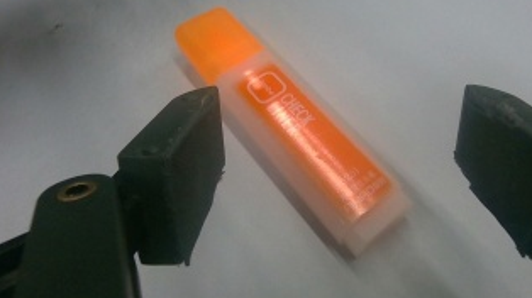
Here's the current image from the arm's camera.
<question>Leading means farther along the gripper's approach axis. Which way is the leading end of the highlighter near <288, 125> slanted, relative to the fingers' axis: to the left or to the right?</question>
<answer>Left</answer>
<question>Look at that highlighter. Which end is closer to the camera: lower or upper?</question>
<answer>Lower</answer>
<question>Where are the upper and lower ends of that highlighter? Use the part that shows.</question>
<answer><191, 15> and <385, 233></answer>
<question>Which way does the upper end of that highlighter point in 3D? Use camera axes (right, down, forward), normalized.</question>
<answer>(-0.56, -0.69, 0.46)</answer>
